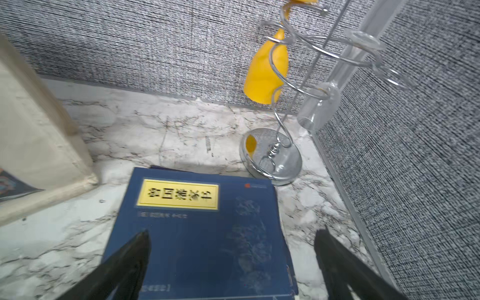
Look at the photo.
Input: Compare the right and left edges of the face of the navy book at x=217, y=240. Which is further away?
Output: The right edge
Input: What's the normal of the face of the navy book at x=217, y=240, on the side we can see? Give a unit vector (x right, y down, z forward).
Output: [0.27, -0.50, -0.82]
